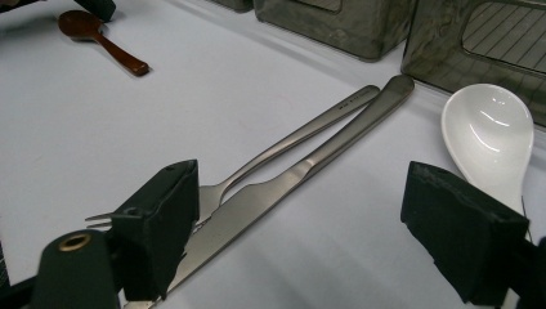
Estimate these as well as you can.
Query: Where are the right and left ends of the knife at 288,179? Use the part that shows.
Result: 415,84 and 160,274
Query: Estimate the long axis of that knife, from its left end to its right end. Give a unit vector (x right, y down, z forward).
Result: [0.78, -0.54, 0.31]
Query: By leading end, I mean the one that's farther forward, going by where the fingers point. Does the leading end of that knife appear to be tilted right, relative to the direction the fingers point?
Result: yes
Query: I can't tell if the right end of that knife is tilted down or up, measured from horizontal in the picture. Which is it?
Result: up
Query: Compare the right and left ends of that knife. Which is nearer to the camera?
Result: left
